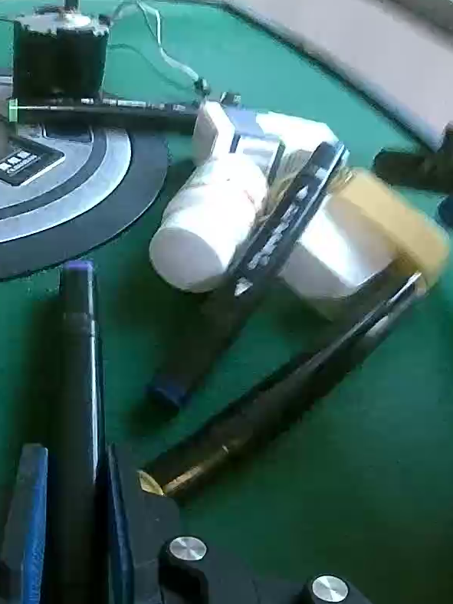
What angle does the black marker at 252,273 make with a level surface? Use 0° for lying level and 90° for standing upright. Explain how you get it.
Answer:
Ends: upper 336,141; lower 160,402
Axis, lower to upper (right, down, forward): (0.52, -0.73, 0.44)
Up: (0.31, -0.65, -0.70)
Result: 19 deg.
